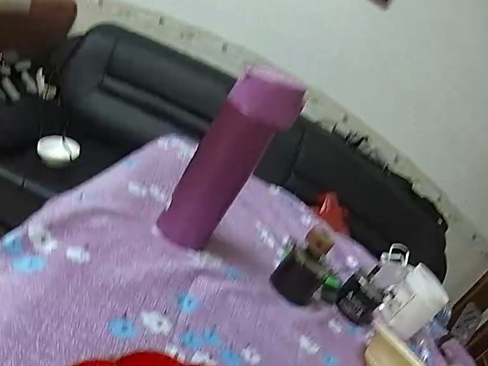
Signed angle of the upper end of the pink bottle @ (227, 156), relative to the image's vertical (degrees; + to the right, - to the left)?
31
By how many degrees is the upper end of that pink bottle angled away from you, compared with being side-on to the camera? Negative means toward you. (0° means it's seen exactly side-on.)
-16
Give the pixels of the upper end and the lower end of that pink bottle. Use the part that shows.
(278, 70) and (176, 244)
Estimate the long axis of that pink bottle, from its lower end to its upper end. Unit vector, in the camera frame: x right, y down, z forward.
(0.51, -0.81, -0.30)
